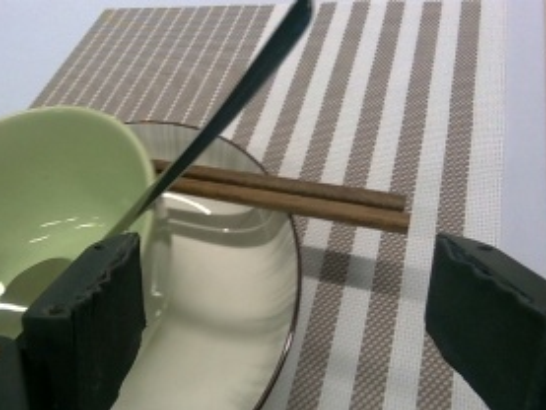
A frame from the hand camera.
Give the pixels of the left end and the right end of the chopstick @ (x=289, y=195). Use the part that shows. (x=174, y=176) and (x=410, y=215)
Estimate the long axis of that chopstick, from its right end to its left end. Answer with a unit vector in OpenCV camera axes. [-0.95, -0.17, 0.28]
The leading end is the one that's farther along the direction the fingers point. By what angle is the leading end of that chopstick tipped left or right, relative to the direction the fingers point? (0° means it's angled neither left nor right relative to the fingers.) 68 degrees left
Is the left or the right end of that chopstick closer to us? right
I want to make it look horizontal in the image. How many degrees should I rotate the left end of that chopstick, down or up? turn it 9 degrees down
